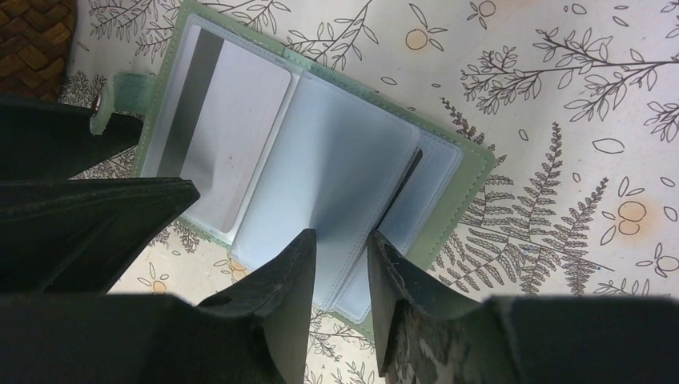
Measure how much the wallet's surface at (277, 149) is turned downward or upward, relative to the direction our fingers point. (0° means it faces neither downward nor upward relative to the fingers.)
40° up

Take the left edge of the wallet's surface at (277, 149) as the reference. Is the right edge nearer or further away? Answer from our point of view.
Nearer

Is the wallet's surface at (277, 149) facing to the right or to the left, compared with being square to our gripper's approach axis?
Left

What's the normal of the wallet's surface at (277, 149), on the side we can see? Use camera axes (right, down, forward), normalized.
x=-0.32, y=0.15, z=-0.94

